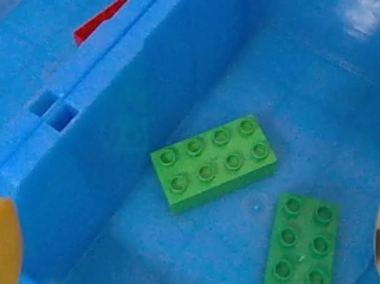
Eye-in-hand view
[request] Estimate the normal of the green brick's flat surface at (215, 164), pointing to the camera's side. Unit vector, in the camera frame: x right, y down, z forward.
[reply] [-0.01, -0.37, -0.93]
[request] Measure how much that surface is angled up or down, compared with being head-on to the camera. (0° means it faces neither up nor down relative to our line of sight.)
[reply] up by 19 deg
